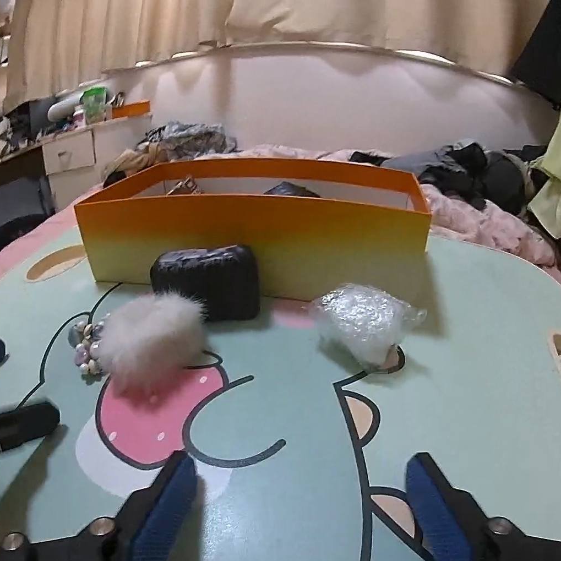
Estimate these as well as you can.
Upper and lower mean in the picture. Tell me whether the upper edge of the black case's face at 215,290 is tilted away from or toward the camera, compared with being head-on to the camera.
Toward the camera.
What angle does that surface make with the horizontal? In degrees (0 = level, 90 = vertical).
88 degrees.
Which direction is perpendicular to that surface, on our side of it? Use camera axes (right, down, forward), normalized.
(0.05, 0.47, -0.88)
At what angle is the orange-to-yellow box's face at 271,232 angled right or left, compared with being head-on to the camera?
17 degrees left.
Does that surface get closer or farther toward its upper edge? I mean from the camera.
Closer.
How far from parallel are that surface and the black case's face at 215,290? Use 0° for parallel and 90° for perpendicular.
18 degrees.
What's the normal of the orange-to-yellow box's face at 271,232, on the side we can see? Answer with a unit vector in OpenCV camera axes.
(-0.25, 0.55, -0.80)
